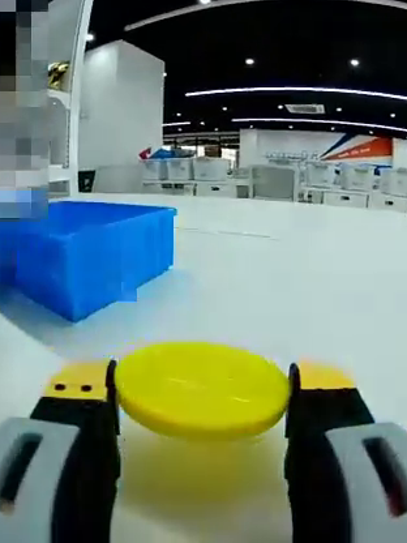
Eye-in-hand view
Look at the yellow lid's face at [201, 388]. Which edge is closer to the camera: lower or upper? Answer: lower
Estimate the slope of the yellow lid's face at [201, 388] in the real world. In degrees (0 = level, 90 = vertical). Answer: 7 deg
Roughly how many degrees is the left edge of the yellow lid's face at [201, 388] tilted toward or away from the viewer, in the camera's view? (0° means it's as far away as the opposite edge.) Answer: toward by 5 deg
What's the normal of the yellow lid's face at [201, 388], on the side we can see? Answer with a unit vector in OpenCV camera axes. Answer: [0.06, -0.96, -0.26]
